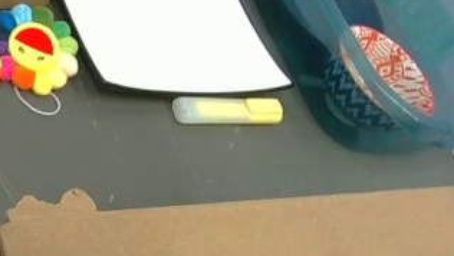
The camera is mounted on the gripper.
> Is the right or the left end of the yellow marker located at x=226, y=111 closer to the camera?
The left end.
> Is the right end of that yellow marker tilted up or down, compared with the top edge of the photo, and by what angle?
1 degree down.
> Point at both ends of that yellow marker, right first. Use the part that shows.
x=282, y=112 and x=172, y=110
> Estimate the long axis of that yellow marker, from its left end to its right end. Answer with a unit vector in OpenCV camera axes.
(0.77, 0.01, 0.64)
